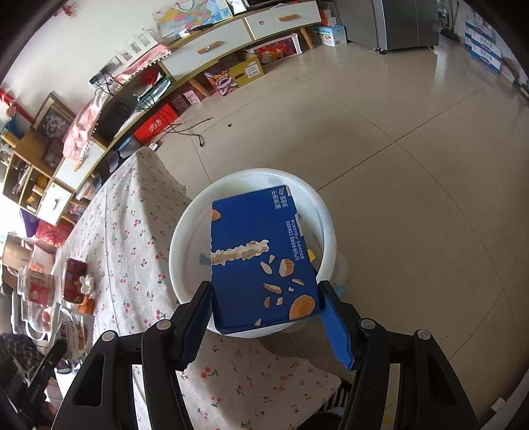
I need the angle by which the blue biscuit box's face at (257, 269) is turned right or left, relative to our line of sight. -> left by 11°
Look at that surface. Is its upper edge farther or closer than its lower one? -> farther
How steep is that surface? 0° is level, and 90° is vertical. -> 14°
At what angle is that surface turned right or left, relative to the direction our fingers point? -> left by 11°
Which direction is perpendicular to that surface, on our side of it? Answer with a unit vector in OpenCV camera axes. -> [-0.14, -0.57, -0.81]
